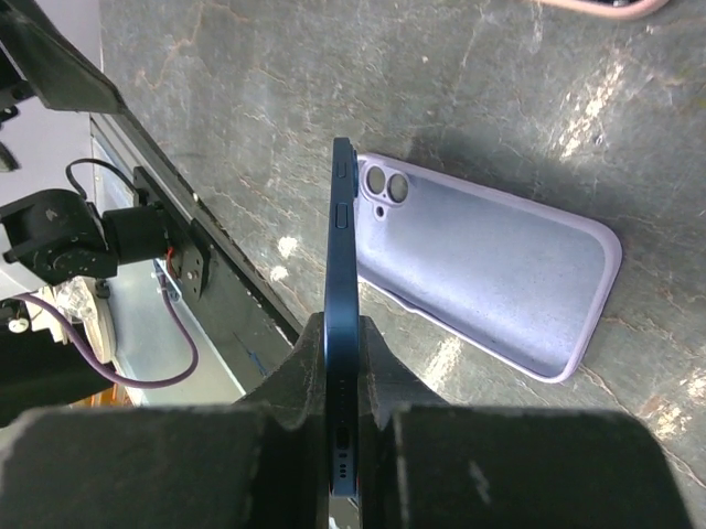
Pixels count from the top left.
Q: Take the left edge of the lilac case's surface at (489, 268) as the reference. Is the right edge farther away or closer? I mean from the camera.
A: closer
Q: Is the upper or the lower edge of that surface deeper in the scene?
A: lower
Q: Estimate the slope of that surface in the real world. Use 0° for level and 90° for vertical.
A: 0°
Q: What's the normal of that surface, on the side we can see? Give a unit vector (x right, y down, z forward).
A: x=-0.73, y=0.21, z=-0.65
